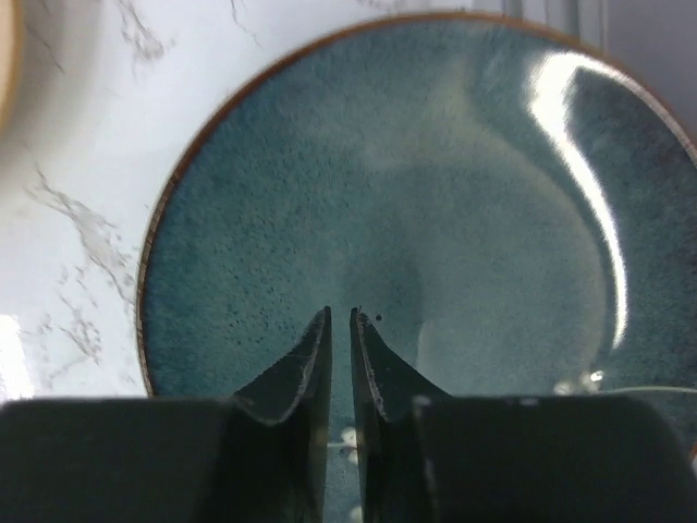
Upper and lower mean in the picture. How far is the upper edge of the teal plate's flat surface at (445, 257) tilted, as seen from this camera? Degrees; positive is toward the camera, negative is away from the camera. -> 8
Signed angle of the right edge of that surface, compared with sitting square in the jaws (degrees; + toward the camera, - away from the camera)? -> 0
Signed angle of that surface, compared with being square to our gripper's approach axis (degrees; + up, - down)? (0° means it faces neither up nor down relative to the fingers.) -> 42
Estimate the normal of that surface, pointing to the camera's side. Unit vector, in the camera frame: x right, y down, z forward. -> (0.01, 0.14, -0.99)
